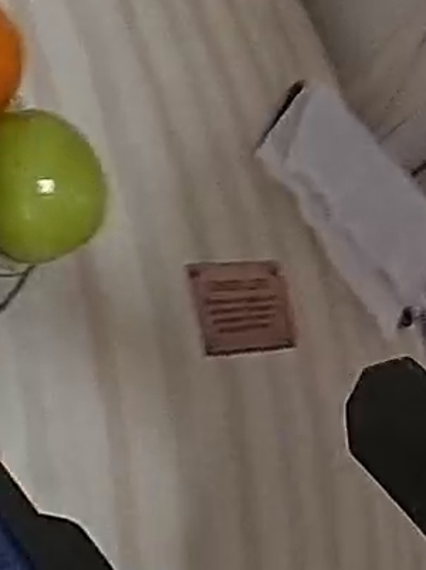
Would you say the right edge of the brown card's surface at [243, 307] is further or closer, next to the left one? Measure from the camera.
Further.
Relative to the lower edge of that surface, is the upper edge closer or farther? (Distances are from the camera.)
Farther.
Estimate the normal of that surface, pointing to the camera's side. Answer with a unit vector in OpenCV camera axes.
[0.63, -0.36, -0.69]
